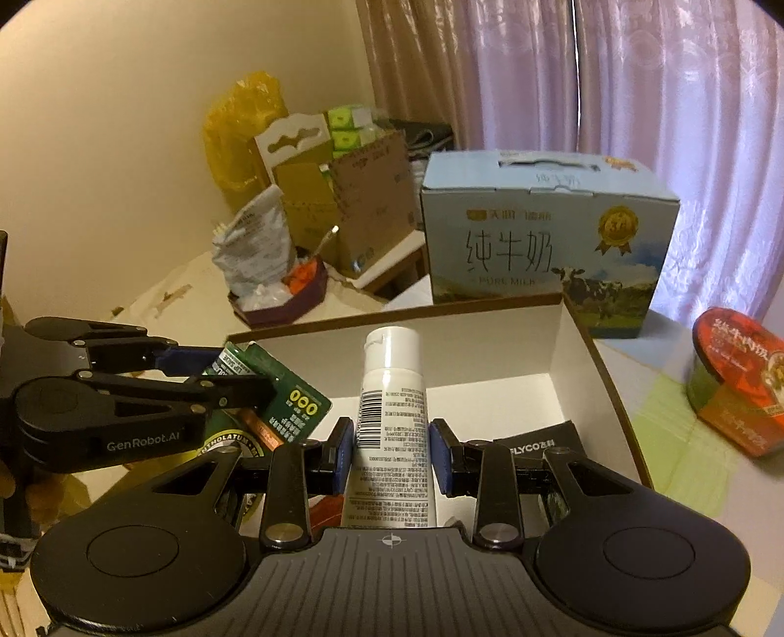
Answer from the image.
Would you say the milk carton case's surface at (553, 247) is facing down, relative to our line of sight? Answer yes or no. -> yes
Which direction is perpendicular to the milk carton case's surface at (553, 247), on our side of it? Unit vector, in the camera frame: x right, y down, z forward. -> x=-0.16, y=0.68, z=-0.71
